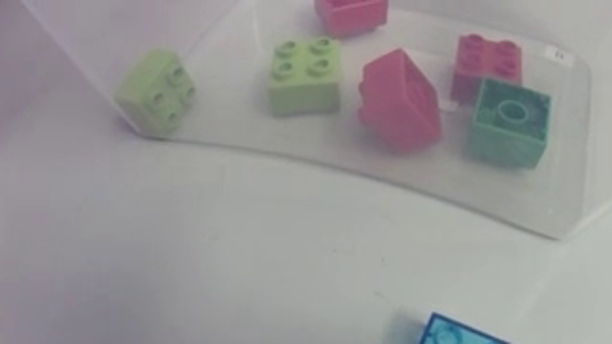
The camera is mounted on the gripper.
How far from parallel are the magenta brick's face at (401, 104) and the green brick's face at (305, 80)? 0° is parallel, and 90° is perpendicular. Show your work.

Normal (right, down, forward): x=-0.36, y=0.84, z=-0.40
Other normal: x=-0.35, y=0.85, z=-0.40
Result: 1 degree.

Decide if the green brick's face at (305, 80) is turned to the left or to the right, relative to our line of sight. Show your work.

Normal (right, down, forward): x=-0.35, y=0.85, z=-0.40
Result: Left.

